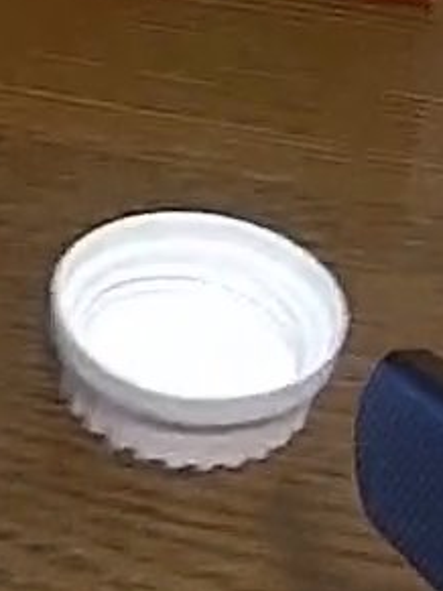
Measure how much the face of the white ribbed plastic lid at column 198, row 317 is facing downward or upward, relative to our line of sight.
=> Up by 49 degrees
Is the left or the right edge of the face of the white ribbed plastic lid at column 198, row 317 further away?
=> Right
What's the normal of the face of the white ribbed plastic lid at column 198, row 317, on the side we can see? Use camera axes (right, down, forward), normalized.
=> (0.14, -0.76, -0.64)
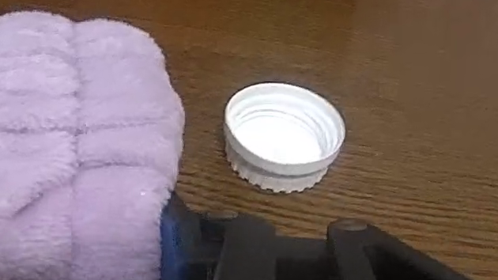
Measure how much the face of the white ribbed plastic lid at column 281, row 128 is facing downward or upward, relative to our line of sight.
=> Up by 47 degrees
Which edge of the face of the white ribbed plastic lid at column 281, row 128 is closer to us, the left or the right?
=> Left
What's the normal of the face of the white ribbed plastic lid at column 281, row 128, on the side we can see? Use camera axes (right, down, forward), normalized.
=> (0.16, -0.70, -0.69)
